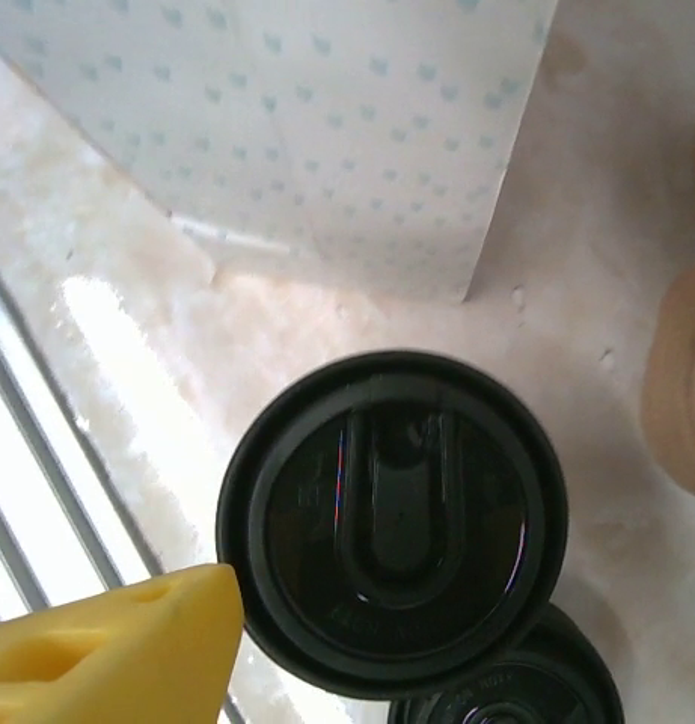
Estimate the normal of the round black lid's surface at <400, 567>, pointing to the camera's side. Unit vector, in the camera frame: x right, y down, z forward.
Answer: x=-0.08, y=-0.18, z=-0.98
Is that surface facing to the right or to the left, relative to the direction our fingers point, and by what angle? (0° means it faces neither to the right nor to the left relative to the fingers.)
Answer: Right by 8°.
